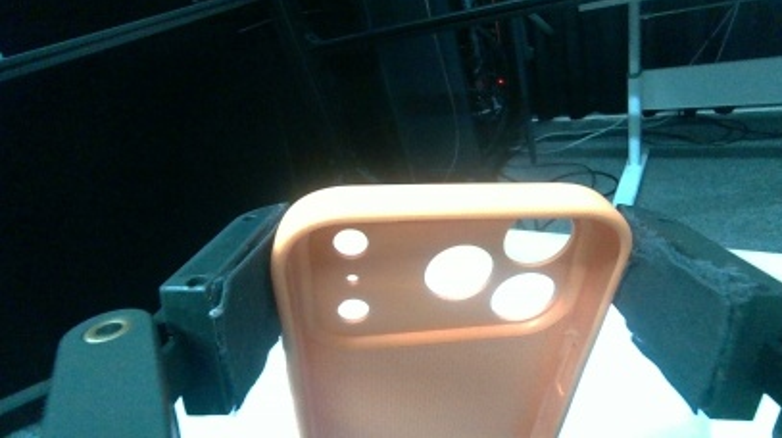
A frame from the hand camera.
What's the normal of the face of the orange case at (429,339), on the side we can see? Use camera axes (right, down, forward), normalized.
(0.03, 0.40, -0.92)
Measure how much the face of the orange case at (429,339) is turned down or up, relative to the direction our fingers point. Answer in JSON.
{"direction": "down", "degrees": 4}
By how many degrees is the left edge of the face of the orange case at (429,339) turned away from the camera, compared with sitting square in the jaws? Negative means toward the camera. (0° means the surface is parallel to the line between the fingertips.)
-4
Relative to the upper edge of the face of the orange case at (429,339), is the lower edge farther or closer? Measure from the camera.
Farther.
